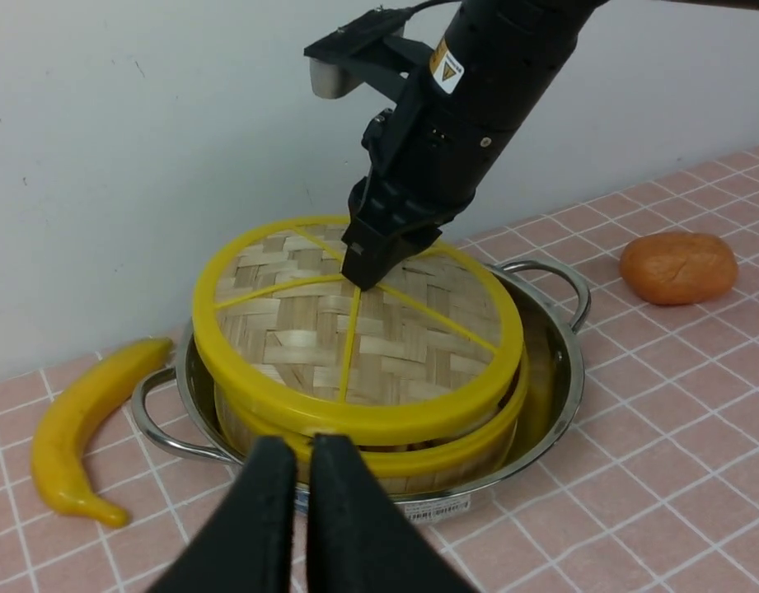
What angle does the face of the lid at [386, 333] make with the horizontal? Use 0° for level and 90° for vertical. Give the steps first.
Normal (right, down, forward): [0.11, -0.75, -0.66]
Up: [0.00, -0.82, -0.58]
Result: 8 degrees
